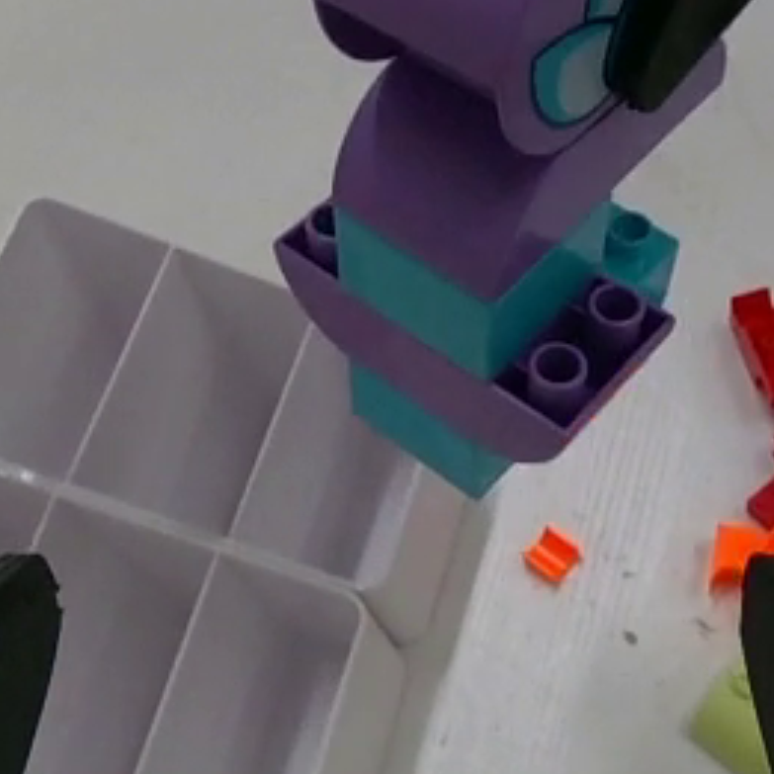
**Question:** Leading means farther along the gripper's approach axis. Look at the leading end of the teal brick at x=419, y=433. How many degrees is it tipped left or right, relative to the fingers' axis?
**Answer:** 53 deg left.

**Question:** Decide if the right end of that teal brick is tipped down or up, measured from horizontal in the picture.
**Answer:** Down.

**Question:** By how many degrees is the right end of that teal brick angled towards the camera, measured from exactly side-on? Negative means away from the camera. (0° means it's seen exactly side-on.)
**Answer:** 14

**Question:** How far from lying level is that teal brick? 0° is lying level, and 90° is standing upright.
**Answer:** 11 deg.

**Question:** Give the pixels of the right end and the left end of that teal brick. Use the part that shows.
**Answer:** x=495, y=487 and x=344, y=379

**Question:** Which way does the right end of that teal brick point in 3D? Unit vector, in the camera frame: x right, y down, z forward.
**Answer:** x=0.78, y=0.56, z=-0.28

